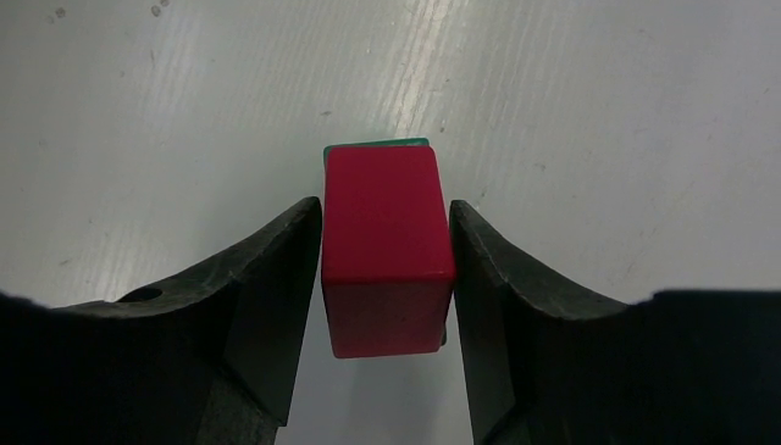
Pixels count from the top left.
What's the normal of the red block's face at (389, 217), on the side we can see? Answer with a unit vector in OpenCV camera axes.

(0.05, -0.52, -0.85)

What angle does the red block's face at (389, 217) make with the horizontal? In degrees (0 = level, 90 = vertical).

40 deg

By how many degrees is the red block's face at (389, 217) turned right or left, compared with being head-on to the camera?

3 deg right

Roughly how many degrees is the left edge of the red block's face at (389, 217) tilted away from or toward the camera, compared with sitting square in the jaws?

4 deg toward the camera

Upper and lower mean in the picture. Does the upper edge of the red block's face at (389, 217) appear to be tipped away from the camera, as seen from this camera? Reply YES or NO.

YES

